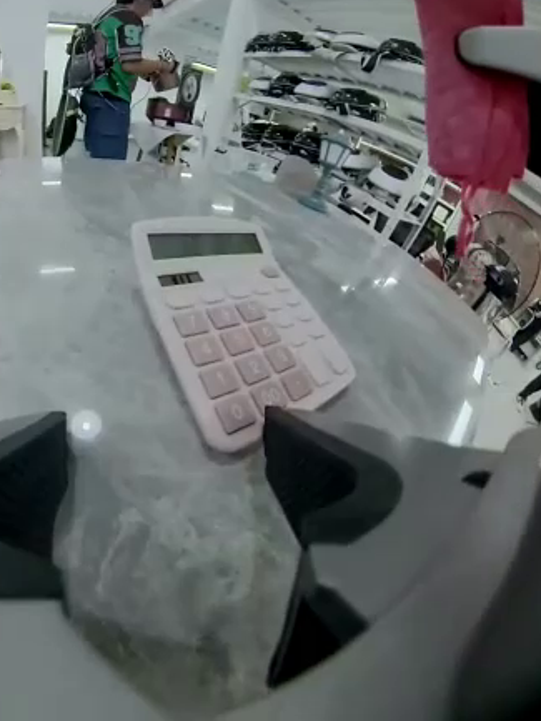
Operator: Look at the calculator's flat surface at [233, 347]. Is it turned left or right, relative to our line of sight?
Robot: Right
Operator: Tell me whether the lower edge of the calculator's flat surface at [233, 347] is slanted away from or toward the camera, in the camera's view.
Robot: Toward
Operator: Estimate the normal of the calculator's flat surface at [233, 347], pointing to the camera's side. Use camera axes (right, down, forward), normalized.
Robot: (0.52, -0.46, -0.72)
